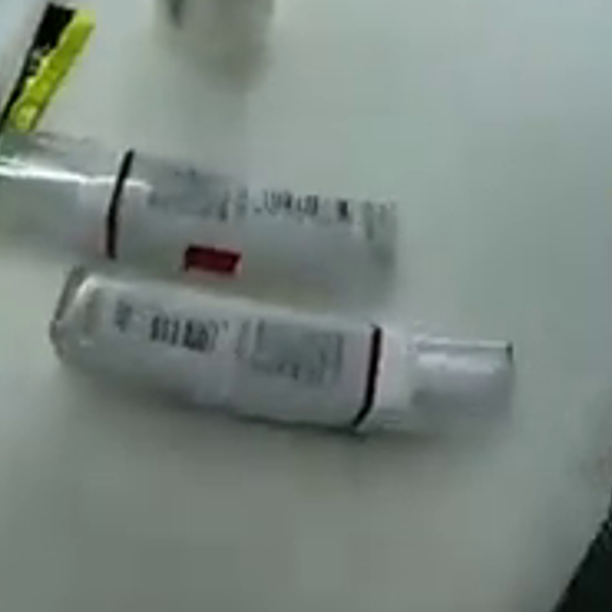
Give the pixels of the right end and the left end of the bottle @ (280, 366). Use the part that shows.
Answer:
(510, 391) and (55, 309)
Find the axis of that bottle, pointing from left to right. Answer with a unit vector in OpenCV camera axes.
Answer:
[0.96, 0.20, 0.17]
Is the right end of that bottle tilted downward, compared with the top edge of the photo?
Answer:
yes
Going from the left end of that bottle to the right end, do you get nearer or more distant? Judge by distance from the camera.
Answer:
more distant
